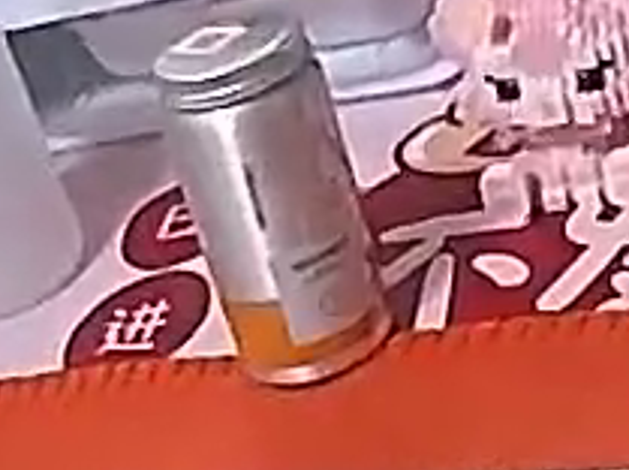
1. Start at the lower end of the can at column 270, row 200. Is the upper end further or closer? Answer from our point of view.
Closer
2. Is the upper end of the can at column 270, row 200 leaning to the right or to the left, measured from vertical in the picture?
To the left
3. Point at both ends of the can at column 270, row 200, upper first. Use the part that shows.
column 215, row 21 and column 328, row 378
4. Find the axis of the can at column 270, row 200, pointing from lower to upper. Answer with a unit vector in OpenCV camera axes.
(-0.29, -0.88, -0.39)
